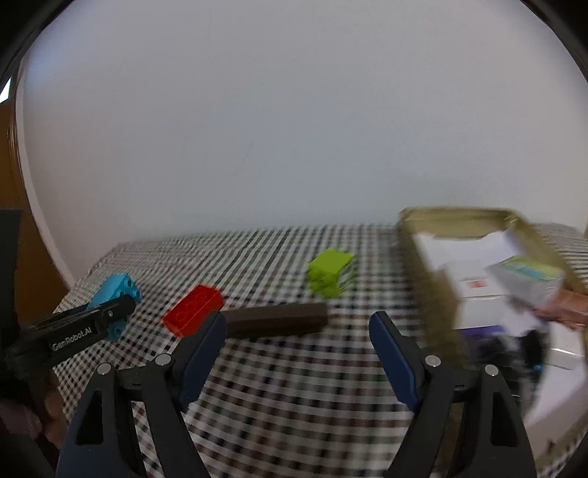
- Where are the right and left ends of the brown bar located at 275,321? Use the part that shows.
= 327,315 and 222,325
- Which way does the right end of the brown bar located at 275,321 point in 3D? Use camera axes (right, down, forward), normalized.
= [0.99, -0.12, -0.01]
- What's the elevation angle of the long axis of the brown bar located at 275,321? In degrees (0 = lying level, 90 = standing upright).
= 3 degrees
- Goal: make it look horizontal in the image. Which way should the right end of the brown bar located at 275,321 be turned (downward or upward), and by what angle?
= Turn it 5 degrees down
